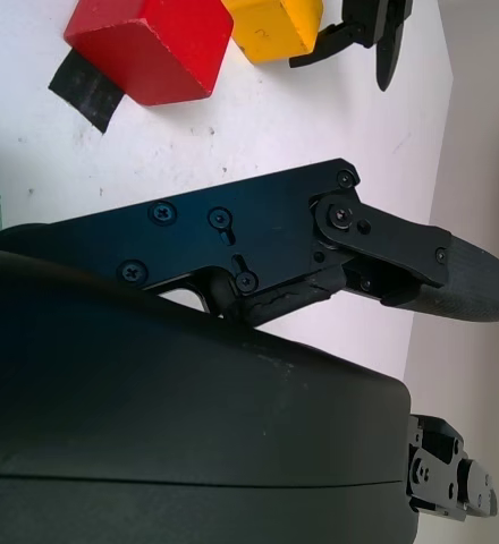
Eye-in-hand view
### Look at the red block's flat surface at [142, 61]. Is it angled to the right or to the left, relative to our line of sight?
to the left

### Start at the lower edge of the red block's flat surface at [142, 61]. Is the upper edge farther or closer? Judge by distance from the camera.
closer

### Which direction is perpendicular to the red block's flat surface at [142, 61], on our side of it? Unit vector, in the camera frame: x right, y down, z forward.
x=-0.22, y=0.95, z=-0.23

